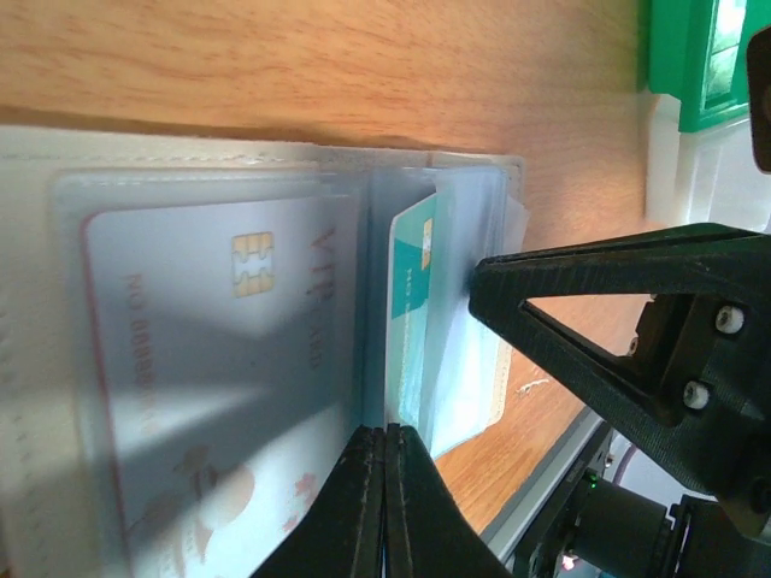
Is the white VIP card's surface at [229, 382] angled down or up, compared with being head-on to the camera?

down

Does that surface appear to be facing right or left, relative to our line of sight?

right

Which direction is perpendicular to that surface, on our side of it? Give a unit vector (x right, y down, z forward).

x=0.77, y=0.21, z=-0.60

